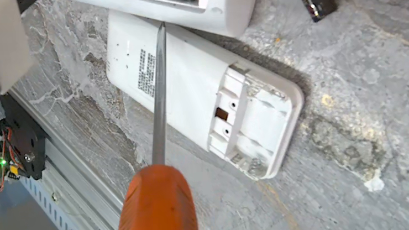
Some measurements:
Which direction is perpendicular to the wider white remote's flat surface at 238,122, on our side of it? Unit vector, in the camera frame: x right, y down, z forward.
x=-0.47, y=0.43, z=-0.77
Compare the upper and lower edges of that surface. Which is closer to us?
upper
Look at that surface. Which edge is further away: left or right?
left
